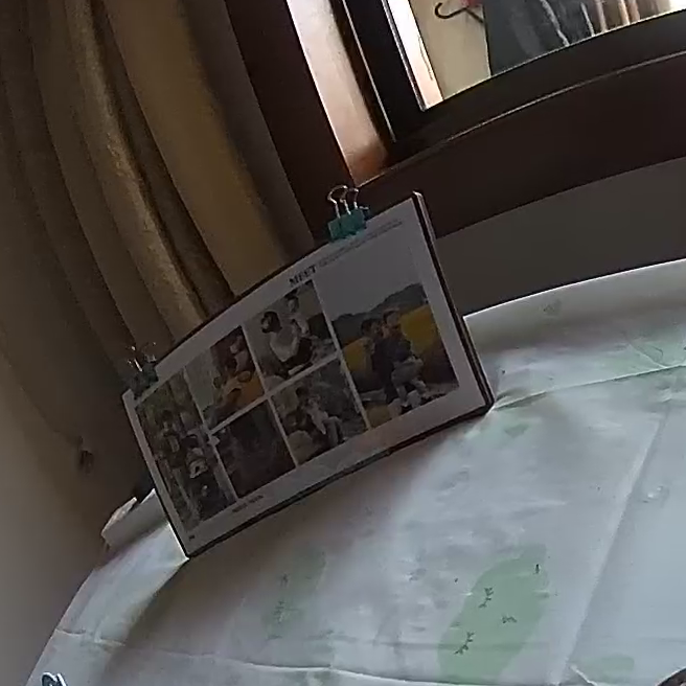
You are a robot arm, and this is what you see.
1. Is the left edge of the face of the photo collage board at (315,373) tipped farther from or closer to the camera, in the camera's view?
Farther.
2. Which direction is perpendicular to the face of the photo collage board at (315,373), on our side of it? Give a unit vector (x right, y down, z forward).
[-0.46, 0.09, -0.89]
